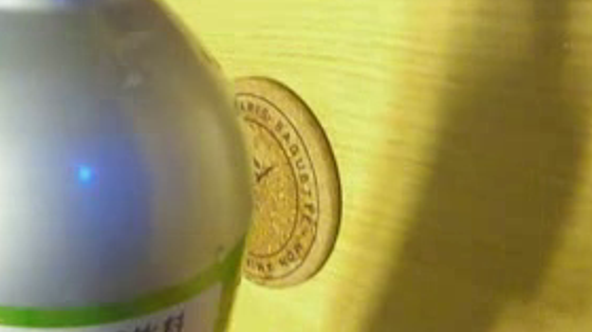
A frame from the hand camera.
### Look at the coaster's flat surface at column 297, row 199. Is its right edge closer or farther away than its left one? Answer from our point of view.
Closer.

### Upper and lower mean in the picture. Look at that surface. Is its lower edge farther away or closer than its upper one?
Farther away.

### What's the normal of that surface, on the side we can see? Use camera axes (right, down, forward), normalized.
(-0.73, 0.15, -0.67)

